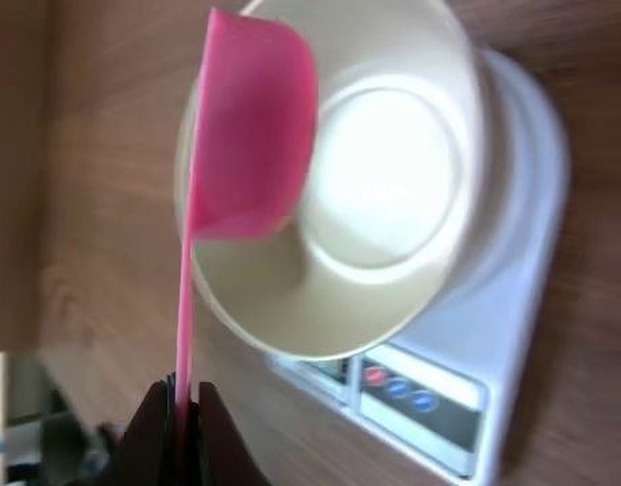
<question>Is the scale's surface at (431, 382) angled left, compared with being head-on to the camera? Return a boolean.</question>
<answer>true</answer>
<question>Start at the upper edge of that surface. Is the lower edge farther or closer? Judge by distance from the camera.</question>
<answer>farther</answer>
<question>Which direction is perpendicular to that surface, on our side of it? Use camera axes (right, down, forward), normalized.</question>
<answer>(-0.67, 0.12, -0.73)</answer>
